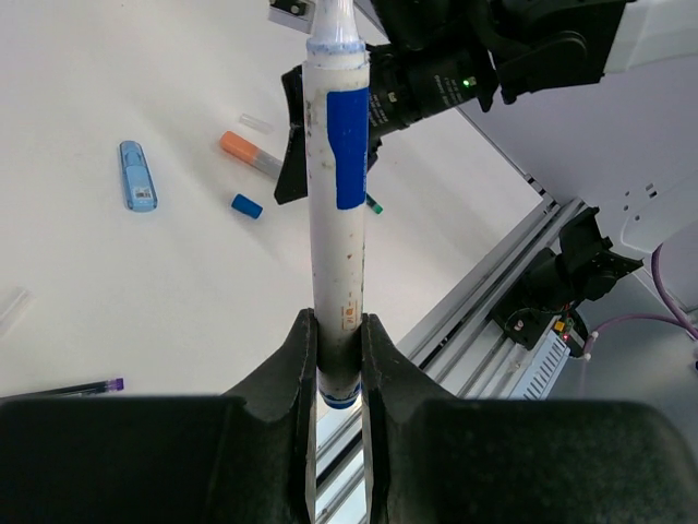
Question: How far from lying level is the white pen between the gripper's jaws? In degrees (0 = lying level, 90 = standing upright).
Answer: 57°

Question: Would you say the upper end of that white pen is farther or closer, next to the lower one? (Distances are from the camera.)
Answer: Closer

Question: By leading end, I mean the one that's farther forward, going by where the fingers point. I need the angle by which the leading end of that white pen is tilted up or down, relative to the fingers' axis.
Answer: 75° up

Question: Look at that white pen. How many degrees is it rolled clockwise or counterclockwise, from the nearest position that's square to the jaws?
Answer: 1° clockwise

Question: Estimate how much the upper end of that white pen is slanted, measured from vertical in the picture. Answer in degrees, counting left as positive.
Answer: -1

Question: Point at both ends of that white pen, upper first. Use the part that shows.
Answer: 340,0 and 336,408

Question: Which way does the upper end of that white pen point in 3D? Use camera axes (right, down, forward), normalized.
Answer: (0.02, -0.83, -0.55)

